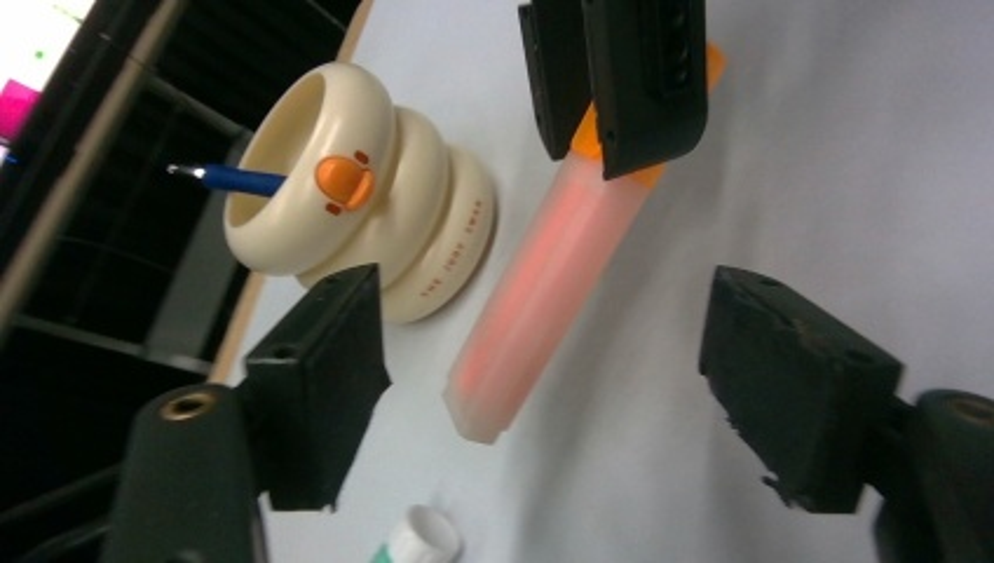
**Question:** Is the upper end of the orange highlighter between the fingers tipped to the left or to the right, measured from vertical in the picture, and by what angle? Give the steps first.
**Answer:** Ends: upper x=634, y=128; lower x=458, y=433
Result: 30 deg right

